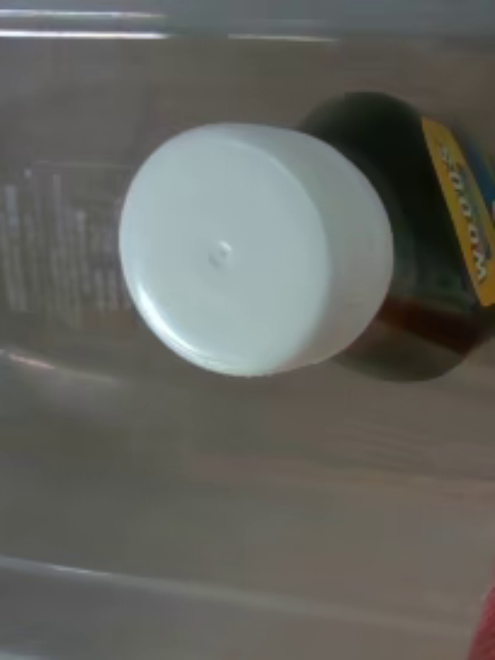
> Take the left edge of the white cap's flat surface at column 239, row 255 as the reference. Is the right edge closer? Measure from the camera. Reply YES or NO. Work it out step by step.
Normal (right, down, forward): x=-0.41, y=0.12, z=-0.90
Result: YES
